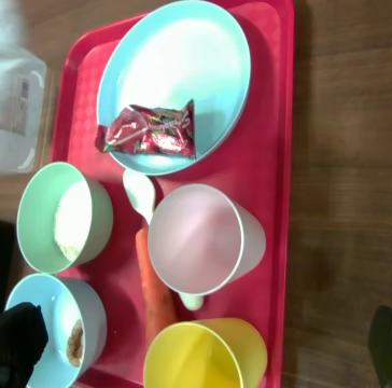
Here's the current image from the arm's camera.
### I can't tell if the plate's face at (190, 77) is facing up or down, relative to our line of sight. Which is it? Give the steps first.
Normal (right, down, forward): x=-0.48, y=-0.15, z=-0.86
Result: Up.

